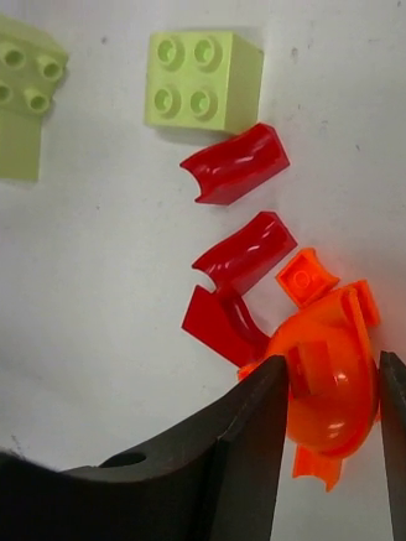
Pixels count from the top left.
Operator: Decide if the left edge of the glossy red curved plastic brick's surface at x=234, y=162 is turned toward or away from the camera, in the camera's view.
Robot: away from the camera
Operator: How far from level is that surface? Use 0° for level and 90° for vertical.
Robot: 21 degrees
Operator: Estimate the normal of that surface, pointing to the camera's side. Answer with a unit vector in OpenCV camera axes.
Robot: x=-0.32, y=0.04, z=-0.95
